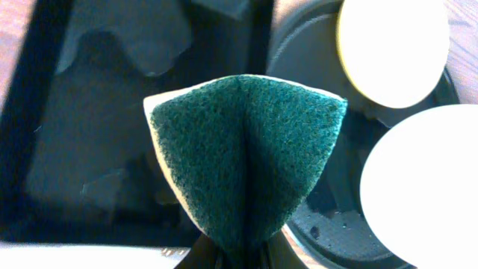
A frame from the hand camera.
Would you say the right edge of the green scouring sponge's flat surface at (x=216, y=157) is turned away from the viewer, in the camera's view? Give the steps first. Normal (right, down, forward): [0.46, -0.10, -0.88]
Result: Yes.
